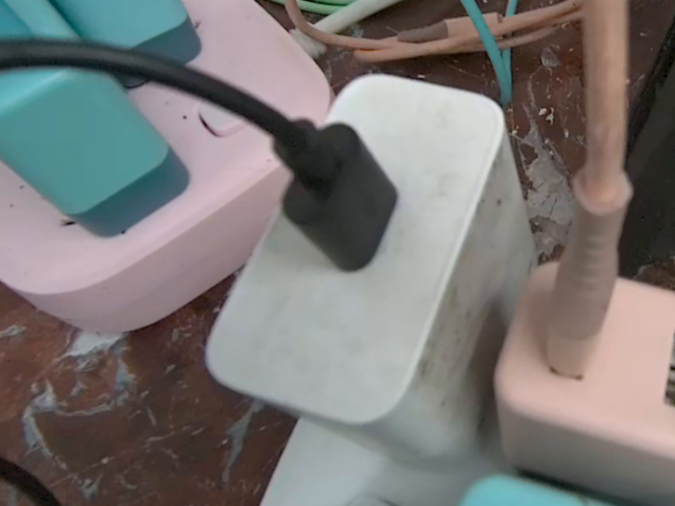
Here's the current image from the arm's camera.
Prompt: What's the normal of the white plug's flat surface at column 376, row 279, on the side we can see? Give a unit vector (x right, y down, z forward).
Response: [-0.37, -0.41, -0.84]

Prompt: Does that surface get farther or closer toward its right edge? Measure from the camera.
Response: closer

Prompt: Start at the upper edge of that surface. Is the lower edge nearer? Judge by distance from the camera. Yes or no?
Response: yes

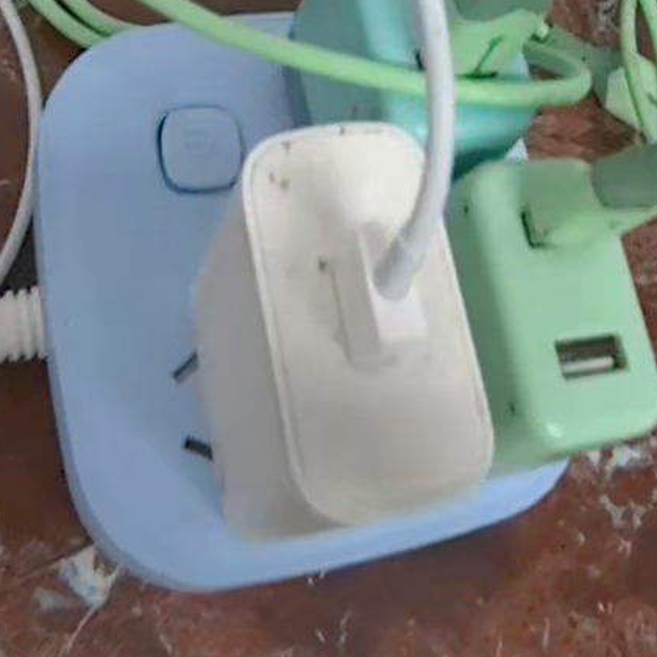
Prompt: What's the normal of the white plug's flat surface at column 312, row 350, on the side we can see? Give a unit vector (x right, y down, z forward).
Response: [0.24, -0.19, -0.95]

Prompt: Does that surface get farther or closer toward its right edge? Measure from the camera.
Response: farther

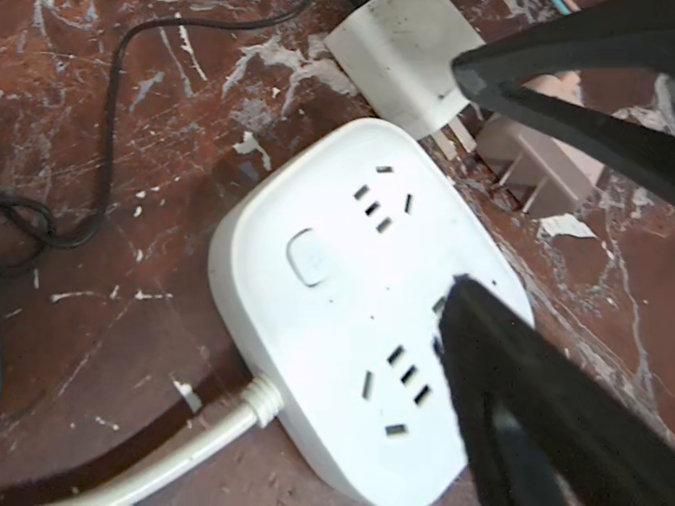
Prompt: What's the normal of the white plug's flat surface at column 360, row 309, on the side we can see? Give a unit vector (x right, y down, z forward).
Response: [0.49, -0.13, -0.87]

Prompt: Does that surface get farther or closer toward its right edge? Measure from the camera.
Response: farther

